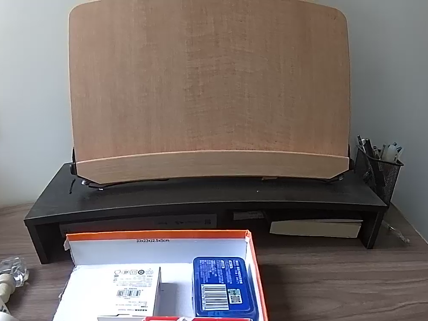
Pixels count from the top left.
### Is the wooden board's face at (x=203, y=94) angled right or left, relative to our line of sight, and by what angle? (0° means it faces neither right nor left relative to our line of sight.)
4 degrees right.

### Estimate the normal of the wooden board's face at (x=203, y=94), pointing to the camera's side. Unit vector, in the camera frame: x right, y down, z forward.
[0.09, 0.09, -0.99]

